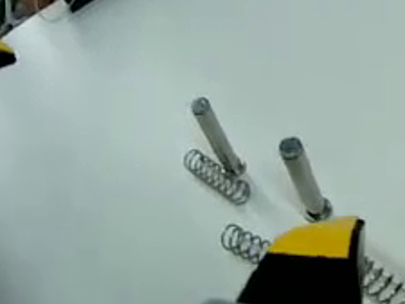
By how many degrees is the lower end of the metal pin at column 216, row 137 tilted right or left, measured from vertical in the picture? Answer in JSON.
{"direction": "right", "degrees": 29}
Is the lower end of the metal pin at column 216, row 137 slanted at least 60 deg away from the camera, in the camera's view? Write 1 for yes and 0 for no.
0
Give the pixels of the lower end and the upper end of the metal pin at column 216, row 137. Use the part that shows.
column 238, row 175 and column 195, row 98
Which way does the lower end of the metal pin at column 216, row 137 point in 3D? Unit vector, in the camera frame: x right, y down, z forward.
[0.40, 0.64, 0.65]
